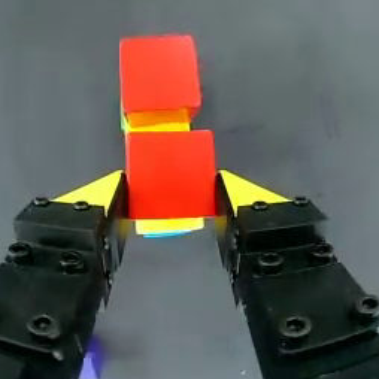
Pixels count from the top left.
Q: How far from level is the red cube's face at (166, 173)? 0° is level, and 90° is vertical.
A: 11°.
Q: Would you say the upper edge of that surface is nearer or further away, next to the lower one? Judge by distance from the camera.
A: Further away.
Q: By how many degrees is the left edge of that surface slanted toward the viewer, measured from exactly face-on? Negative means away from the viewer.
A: 0
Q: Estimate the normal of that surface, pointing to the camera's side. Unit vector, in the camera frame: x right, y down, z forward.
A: (0.06, -0.18, -0.98)
